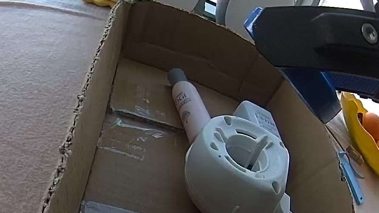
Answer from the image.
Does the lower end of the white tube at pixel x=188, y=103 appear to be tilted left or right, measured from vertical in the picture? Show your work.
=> Ends: lower x=201, y=140; upper x=174, y=68
Result: right
